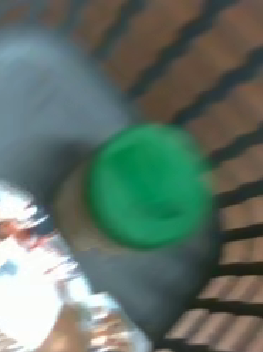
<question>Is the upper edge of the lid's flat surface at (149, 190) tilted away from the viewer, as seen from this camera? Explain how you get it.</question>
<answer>Normal (right, down, forward): (0.36, -0.22, -0.91)
Result: Yes</answer>
